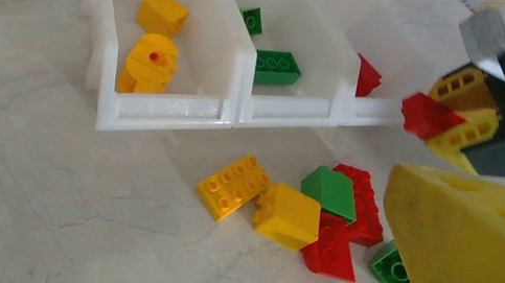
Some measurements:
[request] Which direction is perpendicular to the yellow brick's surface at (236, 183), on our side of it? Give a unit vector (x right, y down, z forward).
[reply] x=0.44, y=-0.49, z=-0.75
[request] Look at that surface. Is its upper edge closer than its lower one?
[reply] No.
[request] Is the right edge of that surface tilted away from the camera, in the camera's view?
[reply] Yes.
